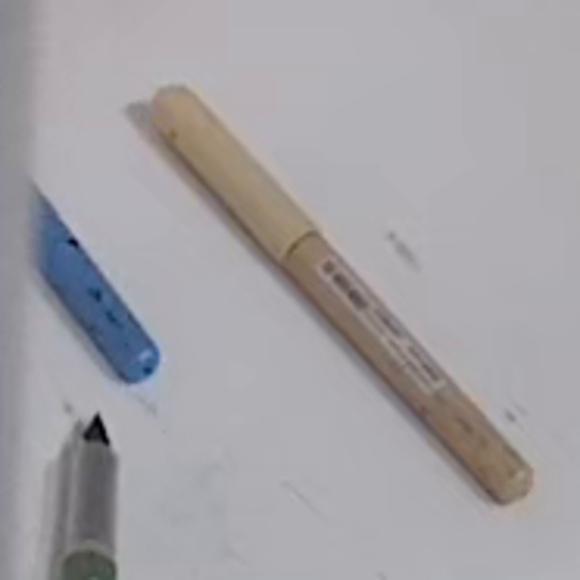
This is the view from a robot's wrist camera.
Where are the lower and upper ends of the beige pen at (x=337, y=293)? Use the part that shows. (x=526, y=499) and (x=154, y=94)
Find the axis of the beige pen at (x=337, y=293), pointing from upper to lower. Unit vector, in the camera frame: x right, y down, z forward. [0.62, 0.65, -0.44]
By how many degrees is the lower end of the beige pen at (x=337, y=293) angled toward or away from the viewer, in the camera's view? 26 degrees toward
